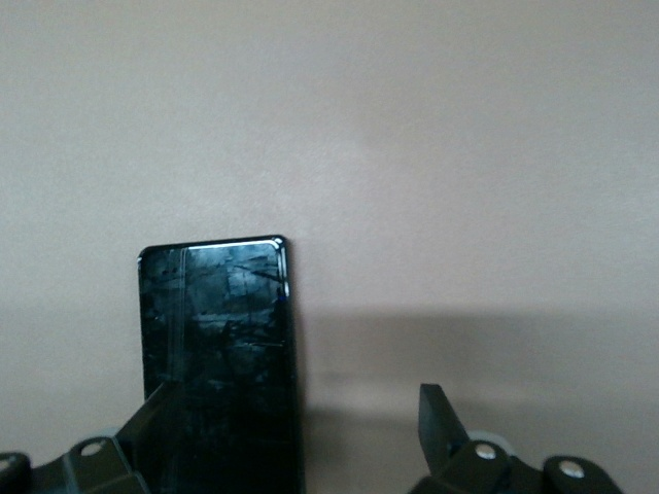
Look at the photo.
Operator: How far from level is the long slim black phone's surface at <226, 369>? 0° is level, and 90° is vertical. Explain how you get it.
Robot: Normal (right, down, forward): x=-0.08, y=-0.08, z=-0.99
Up: x=-0.08, y=-0.05, z=-1.00
Result: 1°
